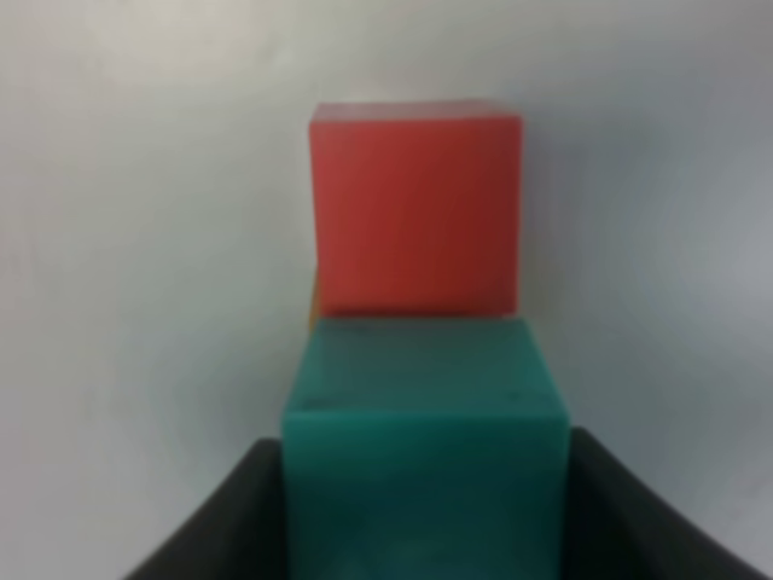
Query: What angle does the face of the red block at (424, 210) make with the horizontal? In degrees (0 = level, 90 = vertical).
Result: 2°
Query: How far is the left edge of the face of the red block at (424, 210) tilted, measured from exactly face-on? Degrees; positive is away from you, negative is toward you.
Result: -6
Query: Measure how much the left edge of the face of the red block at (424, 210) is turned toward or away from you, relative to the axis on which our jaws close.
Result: toward me by 3°
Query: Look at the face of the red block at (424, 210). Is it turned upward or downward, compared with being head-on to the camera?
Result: downward
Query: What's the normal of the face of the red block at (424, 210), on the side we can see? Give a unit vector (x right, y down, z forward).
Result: (0.06, 0.27, -0.96)
